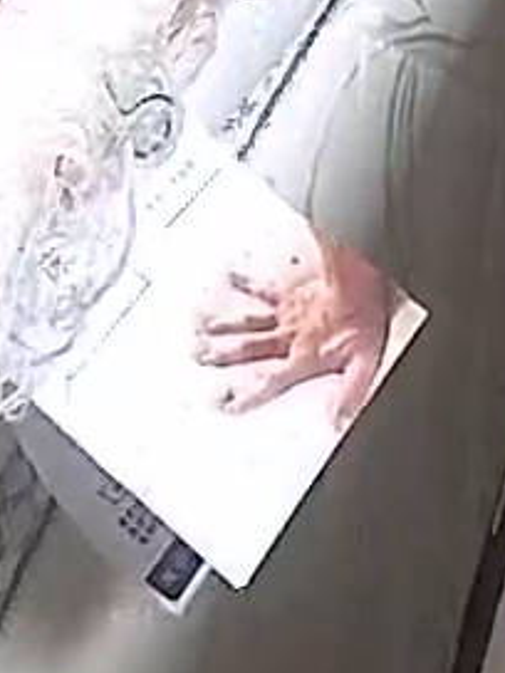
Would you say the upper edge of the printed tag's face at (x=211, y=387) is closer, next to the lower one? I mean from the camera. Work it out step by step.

Normal (right, down, forward): x=0.44, y=-0.49, z=-0.75
Result: No.

